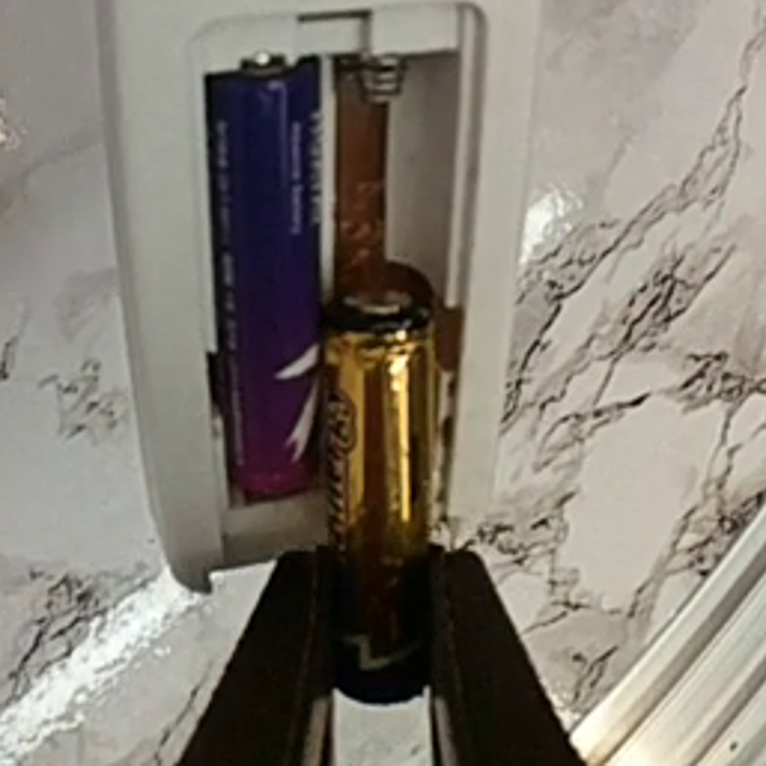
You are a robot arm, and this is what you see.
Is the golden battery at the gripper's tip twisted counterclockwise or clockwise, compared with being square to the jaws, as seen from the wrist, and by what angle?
1° clockwise
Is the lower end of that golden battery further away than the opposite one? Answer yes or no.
yes
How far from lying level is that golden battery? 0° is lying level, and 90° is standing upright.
15°
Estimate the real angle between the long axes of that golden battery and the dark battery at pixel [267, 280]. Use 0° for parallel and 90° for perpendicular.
11°
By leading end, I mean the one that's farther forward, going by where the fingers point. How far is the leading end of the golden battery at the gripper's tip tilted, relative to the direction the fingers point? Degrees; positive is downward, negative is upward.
-74
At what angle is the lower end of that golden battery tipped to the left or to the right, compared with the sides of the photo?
0°
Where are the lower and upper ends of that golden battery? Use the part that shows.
[380, 699] and [382, 266]
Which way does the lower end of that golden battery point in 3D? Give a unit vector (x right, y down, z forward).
x=0.00, y=0.90, z=0.44
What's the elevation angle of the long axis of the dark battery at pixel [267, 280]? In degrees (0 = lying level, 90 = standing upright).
25°
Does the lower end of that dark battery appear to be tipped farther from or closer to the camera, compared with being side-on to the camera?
farther from the camera
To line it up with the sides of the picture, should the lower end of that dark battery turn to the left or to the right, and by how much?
turn it 1° to the left
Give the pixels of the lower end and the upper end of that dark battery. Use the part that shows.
[271, 499] and [266, 61]
